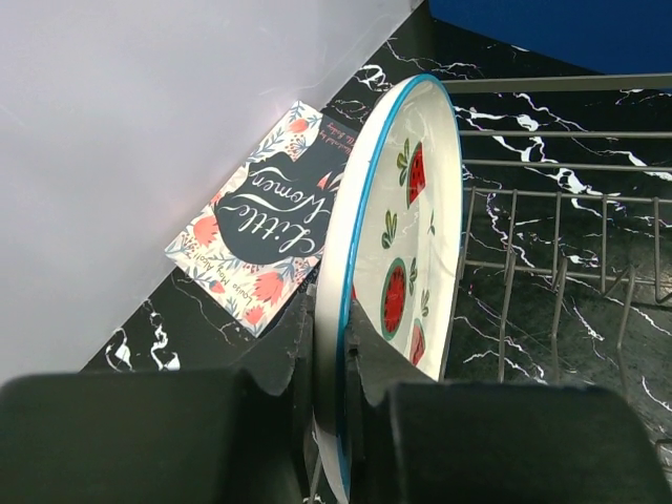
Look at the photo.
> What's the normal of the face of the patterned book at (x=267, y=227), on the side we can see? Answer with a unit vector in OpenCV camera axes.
[-0.24, -0.35, -0.90]
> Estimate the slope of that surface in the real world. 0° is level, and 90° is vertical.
4 degrees
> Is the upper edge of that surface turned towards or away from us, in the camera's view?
Away
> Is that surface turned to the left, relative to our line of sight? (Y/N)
Y
